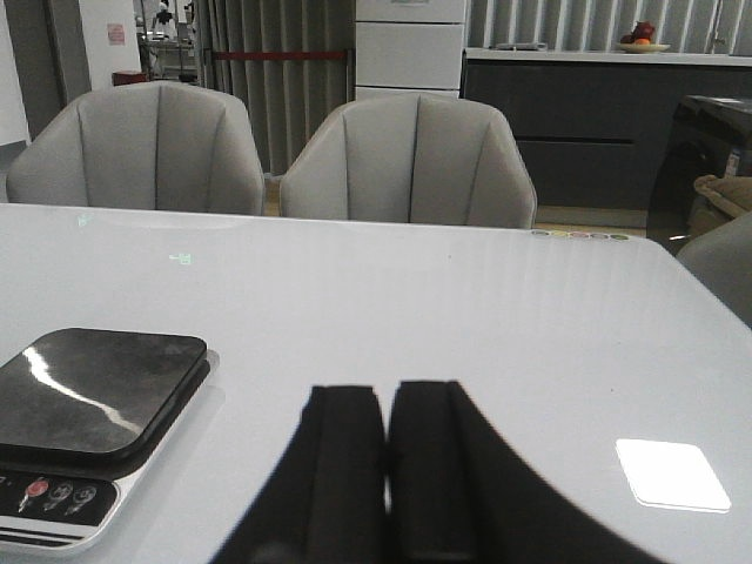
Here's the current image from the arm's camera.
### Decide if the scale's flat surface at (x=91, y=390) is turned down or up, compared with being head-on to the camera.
Up.

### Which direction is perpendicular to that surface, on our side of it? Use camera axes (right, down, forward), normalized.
[0.02, -0.91, -0.41]

